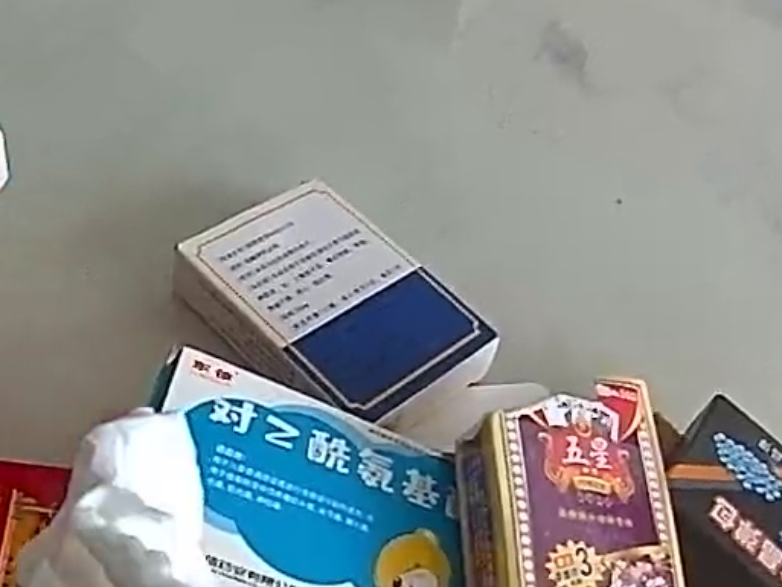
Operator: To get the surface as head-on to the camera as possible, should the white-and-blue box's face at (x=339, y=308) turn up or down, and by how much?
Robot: Turn it 42° down.
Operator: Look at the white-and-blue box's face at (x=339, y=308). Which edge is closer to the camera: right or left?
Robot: The left edge.
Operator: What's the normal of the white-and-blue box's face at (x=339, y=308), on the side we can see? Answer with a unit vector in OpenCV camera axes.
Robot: [0.21, -0.67, -0.71]
